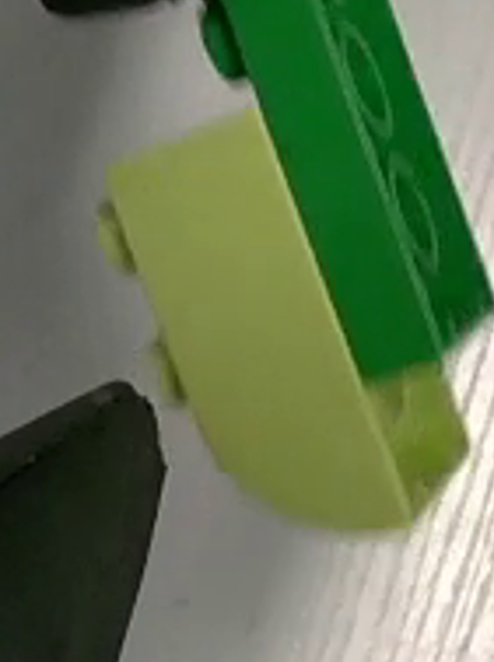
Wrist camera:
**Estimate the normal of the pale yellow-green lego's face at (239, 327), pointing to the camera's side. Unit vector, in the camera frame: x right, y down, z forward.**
(-0.33, 0.16, -0.93)

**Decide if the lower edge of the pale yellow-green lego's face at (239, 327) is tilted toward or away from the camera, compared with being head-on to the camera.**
away

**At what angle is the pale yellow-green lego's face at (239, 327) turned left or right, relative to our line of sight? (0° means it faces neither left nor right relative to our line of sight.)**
20° left

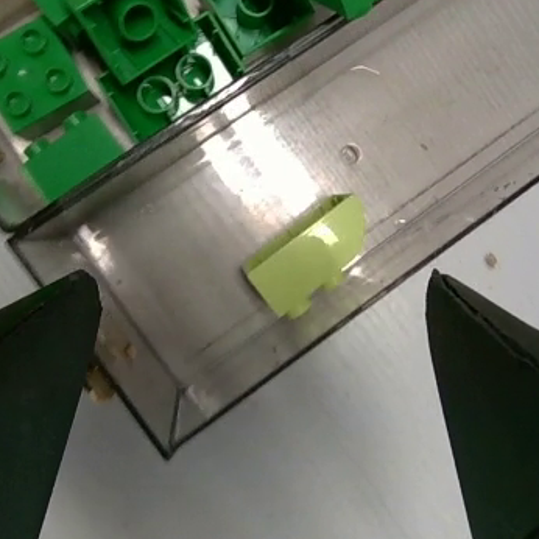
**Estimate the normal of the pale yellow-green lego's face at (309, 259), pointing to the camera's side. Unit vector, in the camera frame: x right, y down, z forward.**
(0.09, 0.07, -0.99)

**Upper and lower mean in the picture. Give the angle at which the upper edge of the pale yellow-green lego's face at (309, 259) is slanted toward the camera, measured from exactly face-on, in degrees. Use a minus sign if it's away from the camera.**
3

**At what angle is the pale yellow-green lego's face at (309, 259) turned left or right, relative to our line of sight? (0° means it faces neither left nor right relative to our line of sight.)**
9° right

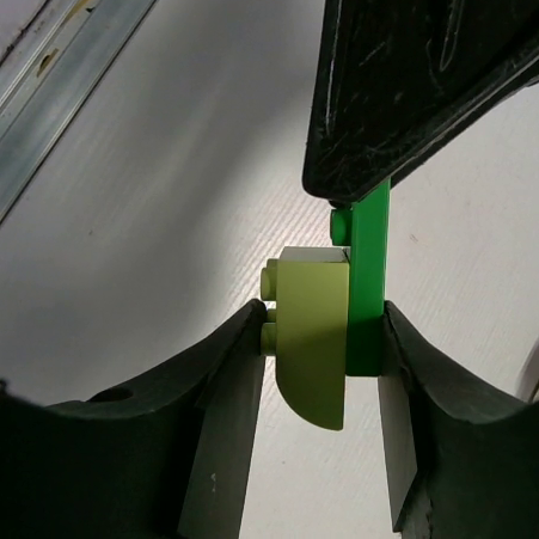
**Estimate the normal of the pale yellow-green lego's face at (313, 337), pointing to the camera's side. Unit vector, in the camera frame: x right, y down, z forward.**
(-0.13, 0.15, -0.98)

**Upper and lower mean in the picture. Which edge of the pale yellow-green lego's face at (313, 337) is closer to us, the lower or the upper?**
upper

